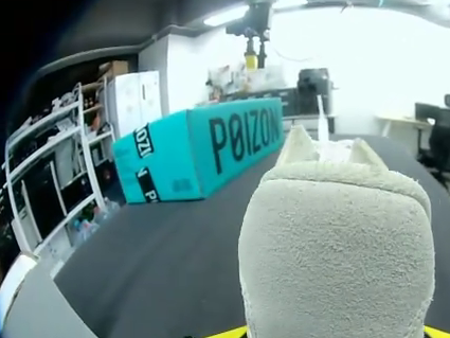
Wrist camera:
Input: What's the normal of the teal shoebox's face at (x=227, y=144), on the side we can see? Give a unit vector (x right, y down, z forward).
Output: [0.80, -0.05, -0.60]
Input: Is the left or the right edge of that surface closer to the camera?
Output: left
